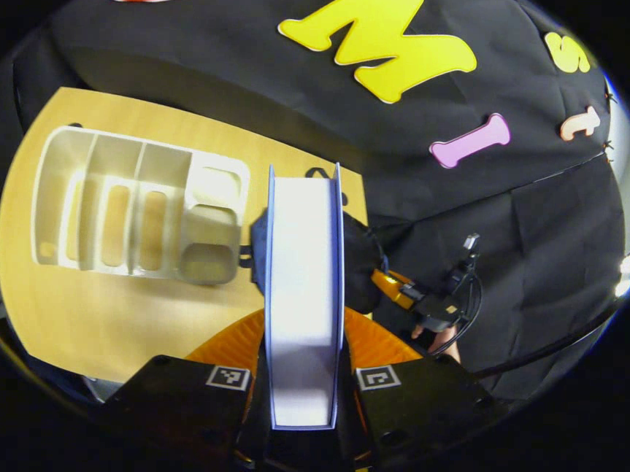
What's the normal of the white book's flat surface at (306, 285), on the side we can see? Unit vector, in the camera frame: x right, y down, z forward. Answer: x=0.05, y=-0.16, z=-0.99
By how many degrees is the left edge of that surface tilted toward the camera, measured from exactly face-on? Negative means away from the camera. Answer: 1
